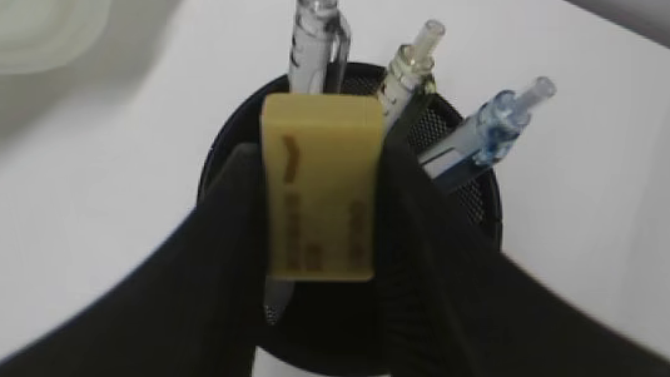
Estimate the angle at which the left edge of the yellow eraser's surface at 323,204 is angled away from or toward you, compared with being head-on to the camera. 1° away
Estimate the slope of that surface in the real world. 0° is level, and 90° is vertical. 38°
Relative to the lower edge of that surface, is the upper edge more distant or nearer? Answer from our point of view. nearer
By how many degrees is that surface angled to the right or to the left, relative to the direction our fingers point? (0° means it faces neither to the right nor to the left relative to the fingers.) 2° left
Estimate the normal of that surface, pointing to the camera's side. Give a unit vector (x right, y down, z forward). (0.01, 0.50, -0.87)
